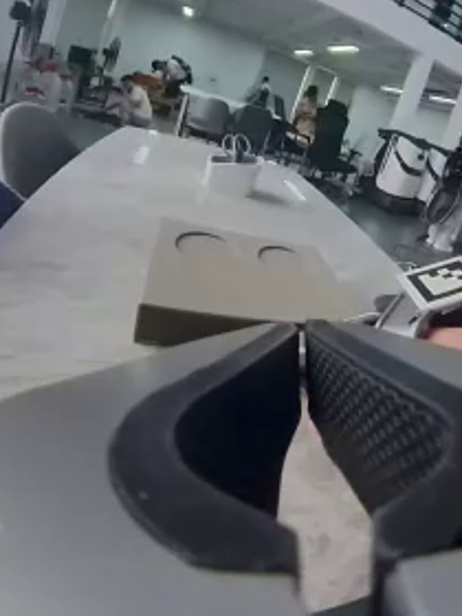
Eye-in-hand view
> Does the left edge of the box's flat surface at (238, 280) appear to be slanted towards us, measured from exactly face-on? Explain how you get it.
Normal (right, down, forward): (0.23, -0.76, -0.61)
Result: Yes.
